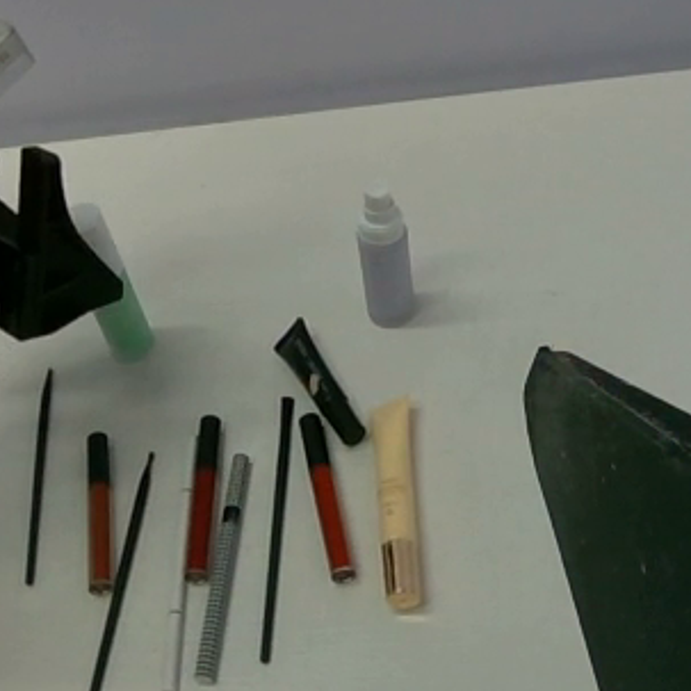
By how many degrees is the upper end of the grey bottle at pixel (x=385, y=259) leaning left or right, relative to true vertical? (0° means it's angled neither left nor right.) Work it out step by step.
Ends: upper (x=378, y=190); lower (x=392, y=327)
Axis, lower to upper (right, down, forward): (-0.10, -0.69, -0.72)
Up: (-0.14, -0.66, -0.74)
Result: Right by 2 degrees.

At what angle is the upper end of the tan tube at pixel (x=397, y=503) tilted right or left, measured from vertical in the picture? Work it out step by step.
Ends: upper (x=390, y=400); lower (x=404, y=612)
Result: Left by 4 degrees.

